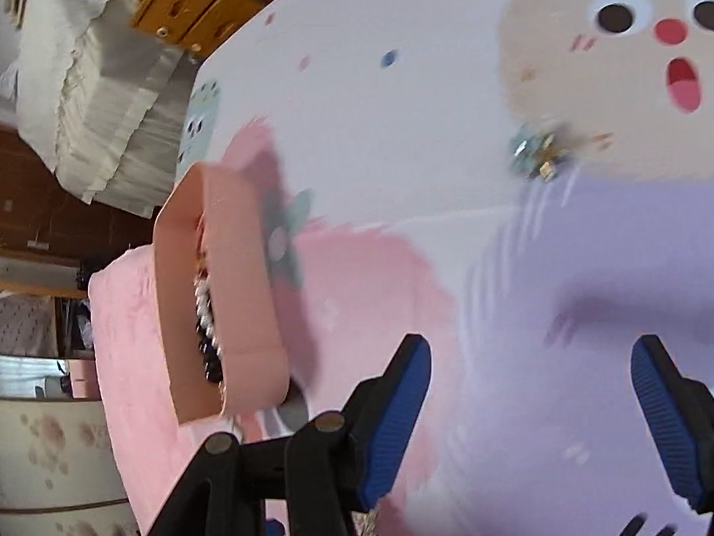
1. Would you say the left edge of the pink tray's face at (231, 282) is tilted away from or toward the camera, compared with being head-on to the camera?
Toward the camera.
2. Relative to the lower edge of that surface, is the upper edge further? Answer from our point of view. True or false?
True.
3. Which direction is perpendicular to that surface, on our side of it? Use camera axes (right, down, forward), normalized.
[0.69, -0.37, -0.63]
